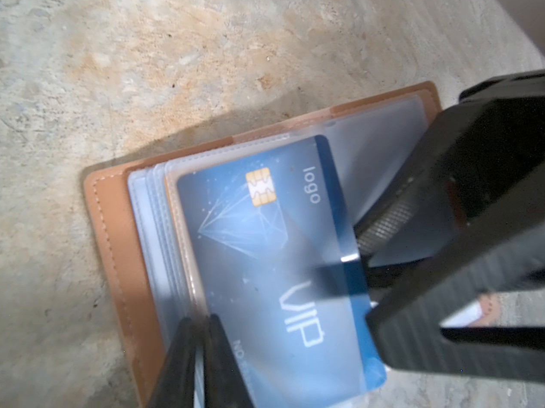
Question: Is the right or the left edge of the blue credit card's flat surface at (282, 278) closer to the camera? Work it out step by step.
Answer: Normal (right, down, forward): [0.30, 0.12, -0.94]
Result: The left edge

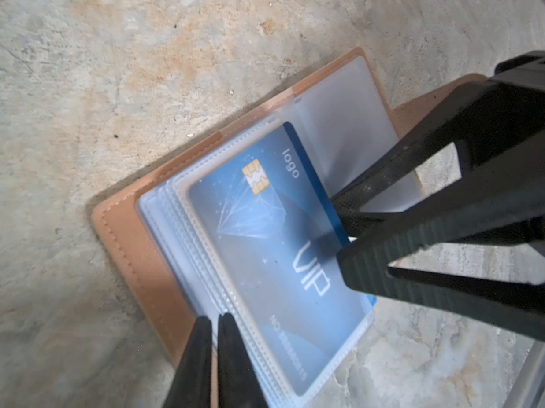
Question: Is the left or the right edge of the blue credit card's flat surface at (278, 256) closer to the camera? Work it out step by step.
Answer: Normal (right, down, forward): [0.63, -0.06, -0.77]
Result: The left edge

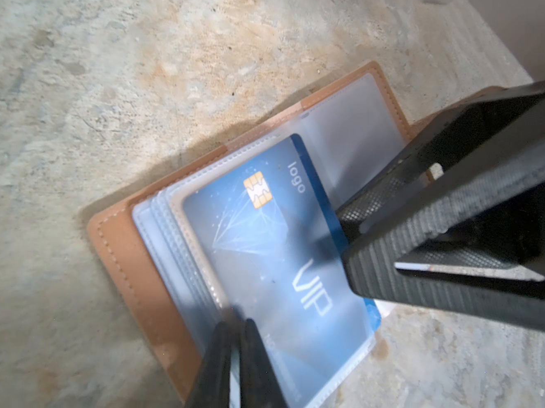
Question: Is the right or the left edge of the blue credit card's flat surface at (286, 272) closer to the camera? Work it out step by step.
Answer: Normal (right, down, forward): [0.51, -0.02, -0.86]
Result: The left edge

